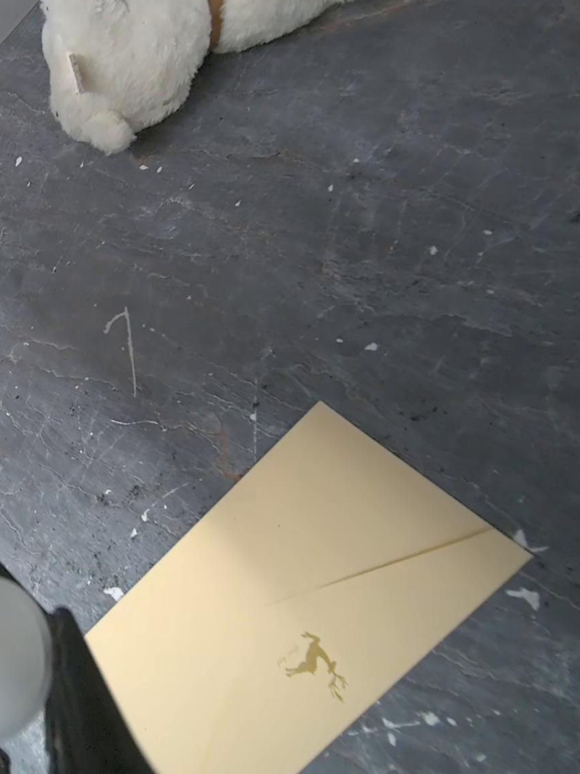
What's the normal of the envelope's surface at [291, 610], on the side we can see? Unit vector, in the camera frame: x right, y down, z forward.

x=0.10, y=-0.31, z=-0.95

